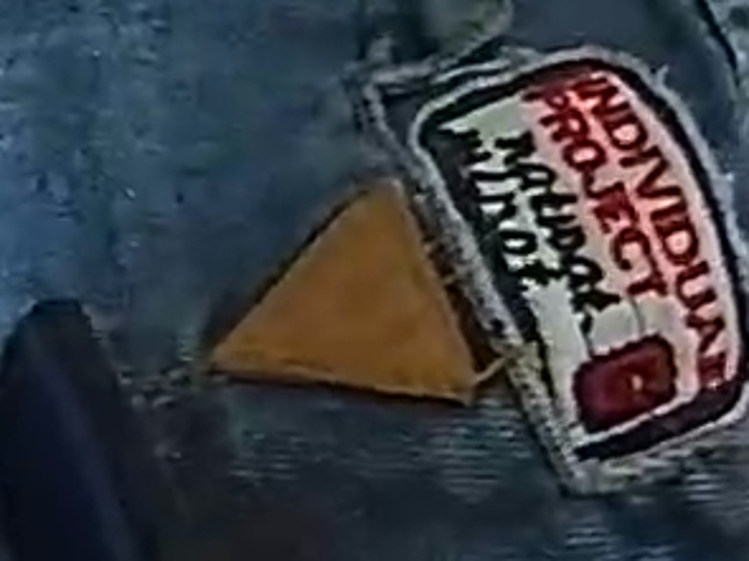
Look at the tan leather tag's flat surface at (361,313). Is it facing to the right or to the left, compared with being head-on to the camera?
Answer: Right.
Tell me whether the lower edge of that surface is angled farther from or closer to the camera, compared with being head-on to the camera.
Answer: Closer.
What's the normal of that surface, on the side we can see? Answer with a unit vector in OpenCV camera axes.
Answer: (0.32, -0.38, -0.87)
